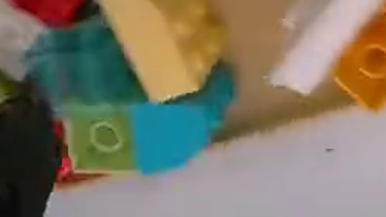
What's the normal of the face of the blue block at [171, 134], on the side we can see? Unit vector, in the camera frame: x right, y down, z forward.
(-0.32, 0.47, -0.82)

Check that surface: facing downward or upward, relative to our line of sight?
Down.

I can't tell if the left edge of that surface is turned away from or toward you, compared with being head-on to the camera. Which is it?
Away.

